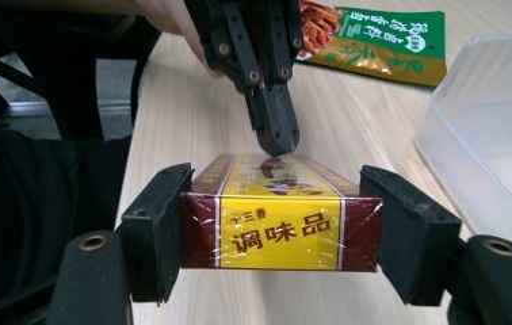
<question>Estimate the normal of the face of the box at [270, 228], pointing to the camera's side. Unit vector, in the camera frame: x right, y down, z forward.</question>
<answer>[0.04, 0.17, -0.98]</answer>
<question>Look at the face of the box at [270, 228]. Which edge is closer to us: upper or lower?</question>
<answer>Upper</answer>
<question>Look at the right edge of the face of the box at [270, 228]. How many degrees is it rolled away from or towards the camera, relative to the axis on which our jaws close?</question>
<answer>0 deg</answer>
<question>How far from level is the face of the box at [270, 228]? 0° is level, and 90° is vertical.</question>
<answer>49 deg</answer>
